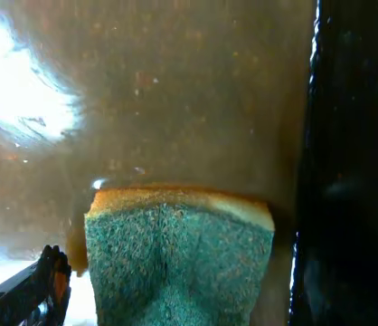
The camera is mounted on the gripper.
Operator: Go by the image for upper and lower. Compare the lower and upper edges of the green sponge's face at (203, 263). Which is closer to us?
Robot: Upper
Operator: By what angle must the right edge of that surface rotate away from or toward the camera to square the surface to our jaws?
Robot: Turn it 2° away from the camera
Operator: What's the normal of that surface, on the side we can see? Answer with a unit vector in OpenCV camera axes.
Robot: (-0.05, 0.25, -0.97)
